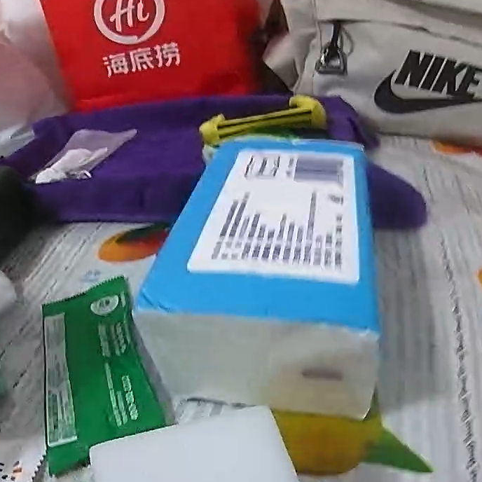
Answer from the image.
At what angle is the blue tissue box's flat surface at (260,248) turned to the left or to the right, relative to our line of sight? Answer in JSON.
{"direction": "left", "degrees": 6}

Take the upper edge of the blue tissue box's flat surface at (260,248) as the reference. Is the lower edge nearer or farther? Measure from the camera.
Nearer.

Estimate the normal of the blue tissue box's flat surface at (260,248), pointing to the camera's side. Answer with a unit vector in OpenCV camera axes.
[-0.09, -0.81, -0.58]

